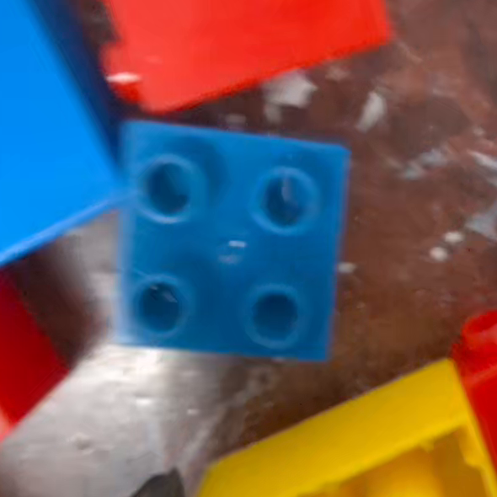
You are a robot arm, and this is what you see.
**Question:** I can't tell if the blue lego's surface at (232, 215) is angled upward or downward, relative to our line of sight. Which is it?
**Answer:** Downward.

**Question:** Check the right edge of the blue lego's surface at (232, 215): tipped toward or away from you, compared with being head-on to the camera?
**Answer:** Toward me.

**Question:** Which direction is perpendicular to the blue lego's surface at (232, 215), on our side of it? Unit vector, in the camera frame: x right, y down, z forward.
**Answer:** x=-0.17, y=0.25, z=-0.95

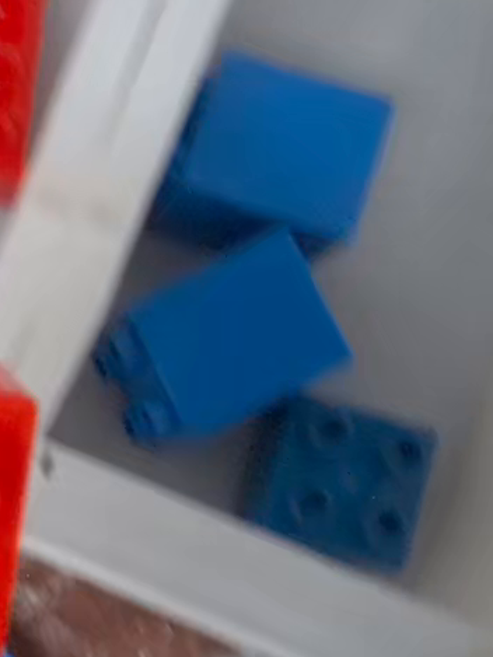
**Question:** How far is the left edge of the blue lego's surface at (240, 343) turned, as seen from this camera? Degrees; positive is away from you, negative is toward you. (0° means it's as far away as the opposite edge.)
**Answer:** -21

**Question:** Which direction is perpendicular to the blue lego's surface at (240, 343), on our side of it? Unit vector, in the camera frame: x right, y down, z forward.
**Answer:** x=0.35, y=-0.19, z=-0.92

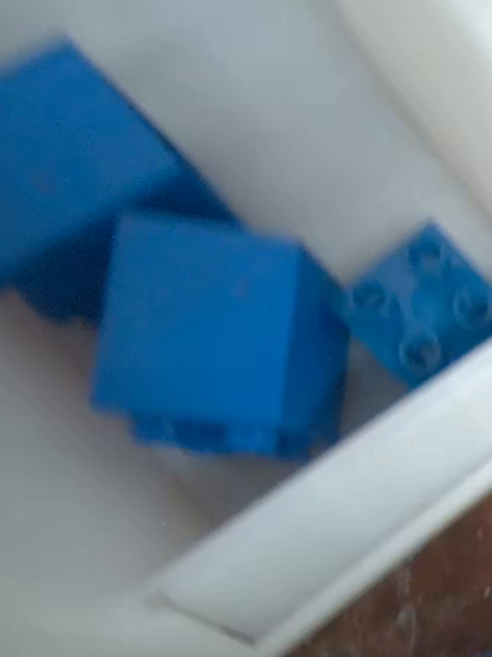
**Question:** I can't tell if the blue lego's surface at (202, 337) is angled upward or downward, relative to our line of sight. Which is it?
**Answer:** Upward.

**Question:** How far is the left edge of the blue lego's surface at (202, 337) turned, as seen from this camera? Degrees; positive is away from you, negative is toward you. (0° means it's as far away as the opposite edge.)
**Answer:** 27

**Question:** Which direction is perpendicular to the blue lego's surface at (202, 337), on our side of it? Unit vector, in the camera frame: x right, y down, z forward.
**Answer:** x=-0.40, y=-0.29, z=-0.87

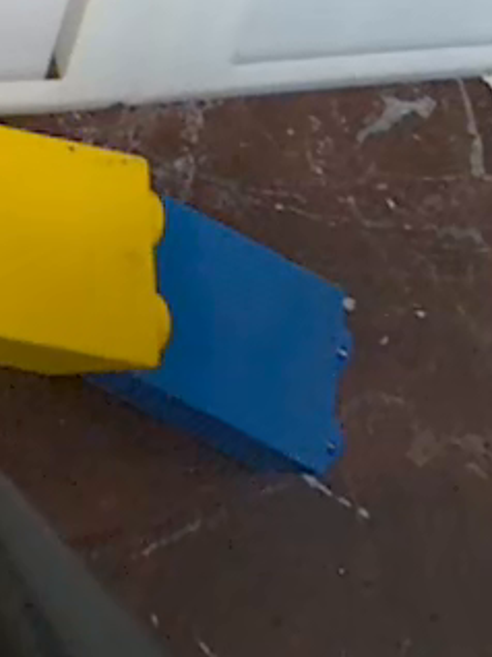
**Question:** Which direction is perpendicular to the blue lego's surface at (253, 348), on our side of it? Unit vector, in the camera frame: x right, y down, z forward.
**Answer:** x=0.62, y=-0.12, z=-0.78

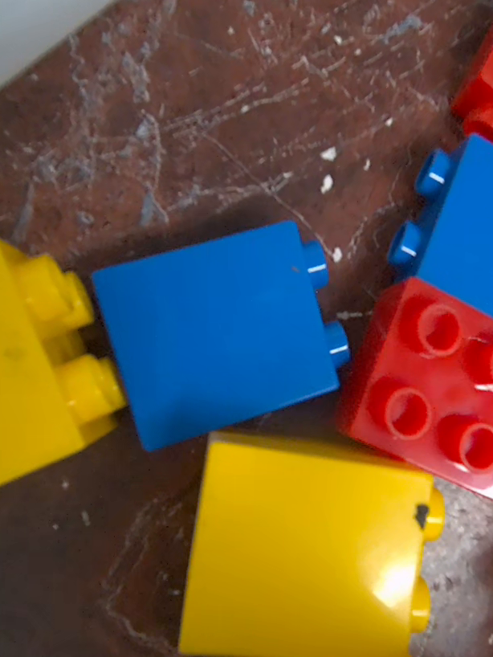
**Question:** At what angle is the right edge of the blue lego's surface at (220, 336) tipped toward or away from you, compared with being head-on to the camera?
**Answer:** 1° away from me.

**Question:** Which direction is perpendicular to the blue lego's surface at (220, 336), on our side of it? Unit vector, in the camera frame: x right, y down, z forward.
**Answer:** x=0.07, y=-0.07, z=-1.00

